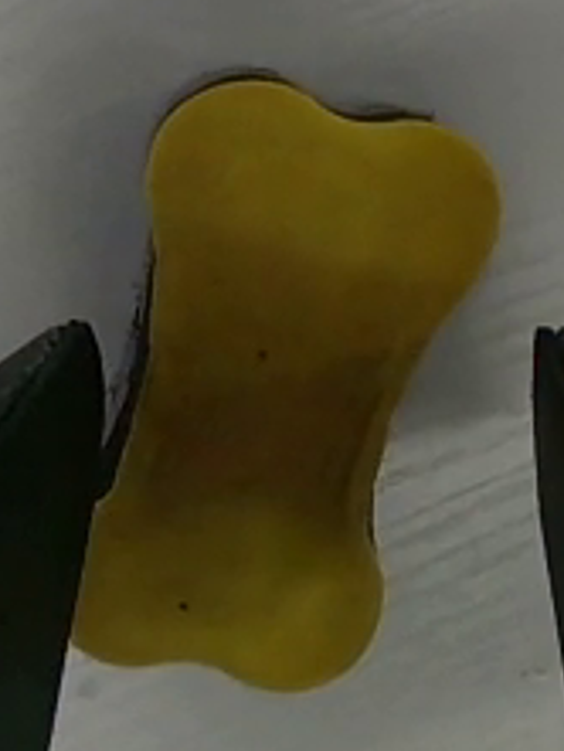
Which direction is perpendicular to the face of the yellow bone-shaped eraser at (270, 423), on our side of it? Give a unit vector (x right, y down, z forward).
[0.04, 0.33, -0.94]
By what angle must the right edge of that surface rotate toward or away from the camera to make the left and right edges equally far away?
turn it 2 degrees toward the camera
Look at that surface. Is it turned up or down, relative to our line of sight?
down
